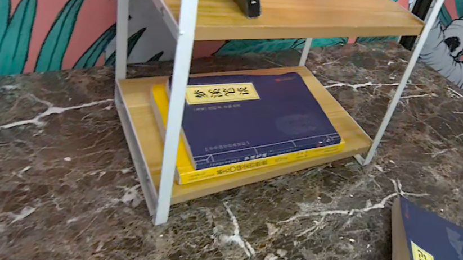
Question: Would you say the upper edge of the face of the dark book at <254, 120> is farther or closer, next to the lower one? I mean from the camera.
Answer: farther

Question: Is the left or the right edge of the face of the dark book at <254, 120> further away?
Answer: right

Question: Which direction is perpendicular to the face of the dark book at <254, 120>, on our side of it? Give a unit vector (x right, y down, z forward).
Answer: (0.16, -0.71, -0.68)

